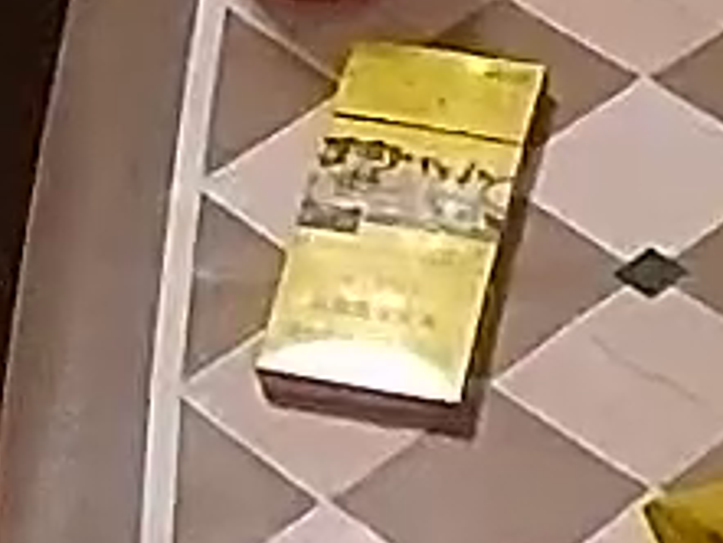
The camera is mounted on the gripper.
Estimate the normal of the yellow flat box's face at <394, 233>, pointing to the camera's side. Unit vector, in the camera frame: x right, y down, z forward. (-0.16, -0.50, -0.85)
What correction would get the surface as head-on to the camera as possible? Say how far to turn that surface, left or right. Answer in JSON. {"turn": "right", "degrees": 9}
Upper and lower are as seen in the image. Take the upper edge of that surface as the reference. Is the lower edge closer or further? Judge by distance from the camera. closer
